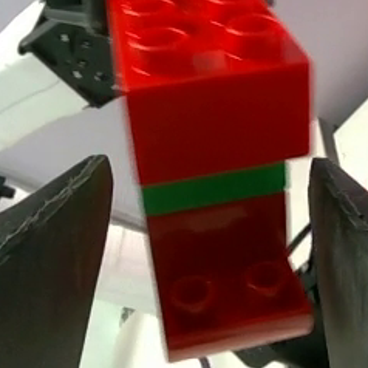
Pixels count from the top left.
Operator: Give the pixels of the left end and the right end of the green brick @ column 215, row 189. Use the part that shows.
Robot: column 143, row 203 and column 287, row 175
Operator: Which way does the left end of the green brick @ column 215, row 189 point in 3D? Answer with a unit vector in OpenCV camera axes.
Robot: [-0.98, 0.18, -0.03]
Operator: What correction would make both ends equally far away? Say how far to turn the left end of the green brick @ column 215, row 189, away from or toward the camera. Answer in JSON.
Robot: {"turn": "away", "degrees": 4}
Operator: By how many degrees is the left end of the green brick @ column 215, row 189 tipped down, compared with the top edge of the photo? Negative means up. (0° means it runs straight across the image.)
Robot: 11
